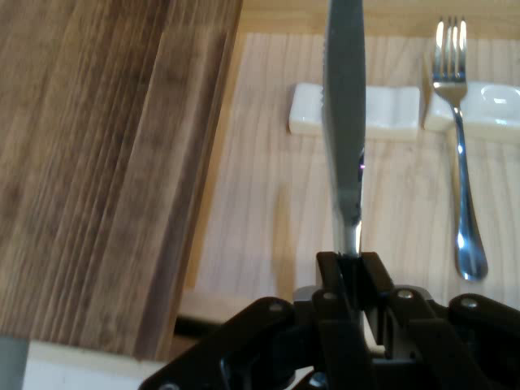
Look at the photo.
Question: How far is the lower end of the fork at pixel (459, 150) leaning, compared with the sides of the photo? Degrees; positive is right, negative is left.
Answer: 6

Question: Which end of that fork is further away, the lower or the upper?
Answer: Upper

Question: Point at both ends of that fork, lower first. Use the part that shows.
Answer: (473, 280) and (446, 18)

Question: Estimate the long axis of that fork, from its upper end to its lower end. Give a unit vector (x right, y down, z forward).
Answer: [-0.02, 0.96, -0.28]

